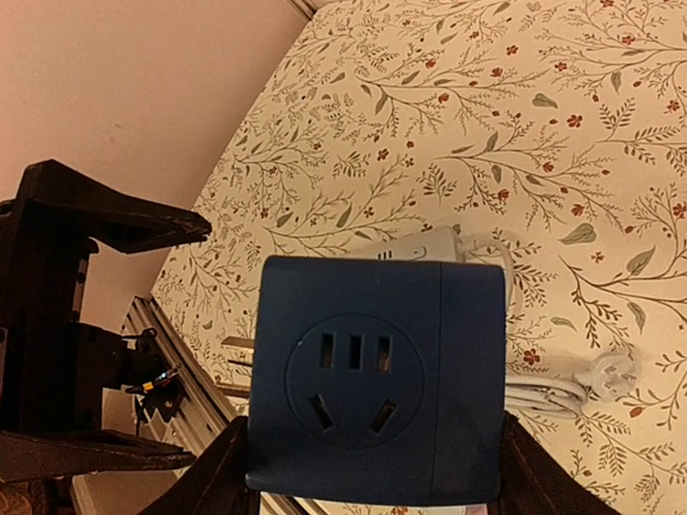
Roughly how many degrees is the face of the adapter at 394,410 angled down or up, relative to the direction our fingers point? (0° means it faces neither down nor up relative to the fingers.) up by 42 deg
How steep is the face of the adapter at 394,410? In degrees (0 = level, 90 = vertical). 32 deg
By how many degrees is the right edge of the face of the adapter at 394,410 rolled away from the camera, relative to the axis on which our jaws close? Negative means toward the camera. -2
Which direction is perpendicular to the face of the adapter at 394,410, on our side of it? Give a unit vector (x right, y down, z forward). x=-0.11, y=-0.22, z=-0.97
